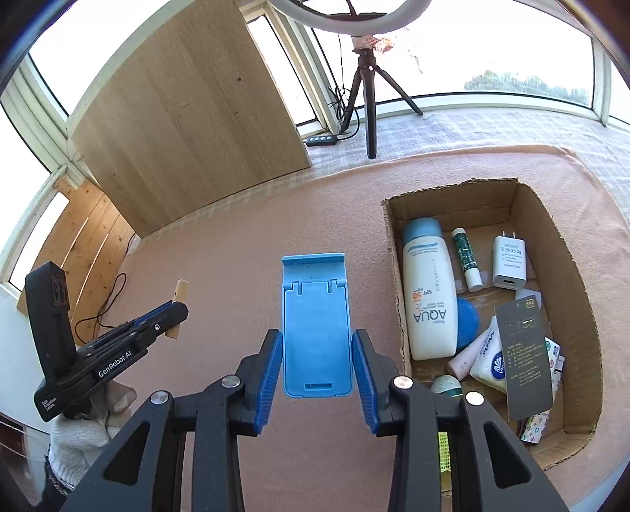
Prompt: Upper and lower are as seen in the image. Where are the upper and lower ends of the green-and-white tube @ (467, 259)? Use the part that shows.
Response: (457, 228) and (476, 291)

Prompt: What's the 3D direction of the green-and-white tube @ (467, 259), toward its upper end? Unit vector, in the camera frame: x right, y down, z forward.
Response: (0.04, -0.84, 0.55)

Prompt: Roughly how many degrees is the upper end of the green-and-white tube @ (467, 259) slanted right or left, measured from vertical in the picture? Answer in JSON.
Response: {"direction": "left", "degrees": 17}

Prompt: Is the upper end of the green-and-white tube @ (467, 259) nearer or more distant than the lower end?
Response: More distant.

